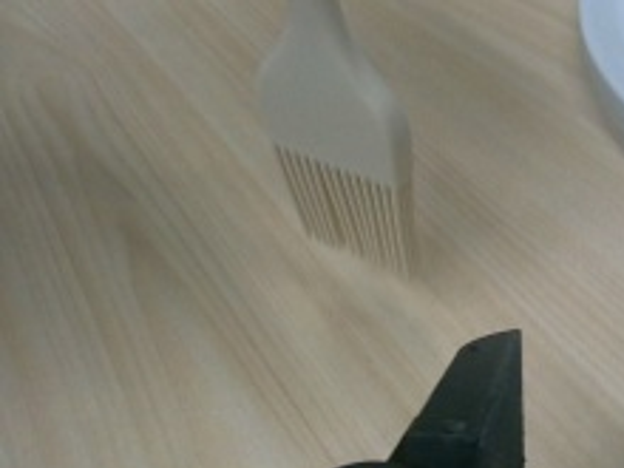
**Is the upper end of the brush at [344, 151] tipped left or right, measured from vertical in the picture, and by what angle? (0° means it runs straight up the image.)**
left by 18°

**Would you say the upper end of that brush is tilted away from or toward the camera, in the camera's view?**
toward

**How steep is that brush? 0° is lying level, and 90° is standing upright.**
72°

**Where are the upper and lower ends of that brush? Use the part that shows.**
[295, 1] and [387, 281]

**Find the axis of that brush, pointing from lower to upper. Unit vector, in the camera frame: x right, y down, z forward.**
(-0.29, -0.84, -0.46)

